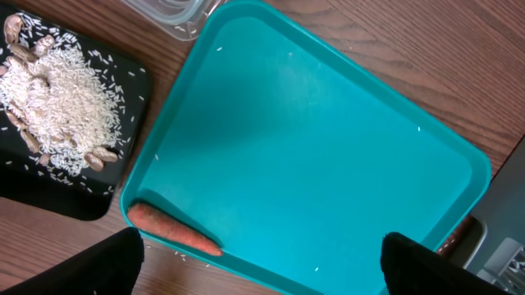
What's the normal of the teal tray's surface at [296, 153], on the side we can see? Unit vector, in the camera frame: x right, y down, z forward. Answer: x=0.09, y=0.29, z=-0.95
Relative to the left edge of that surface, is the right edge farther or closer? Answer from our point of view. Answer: farther
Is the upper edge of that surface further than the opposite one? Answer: no
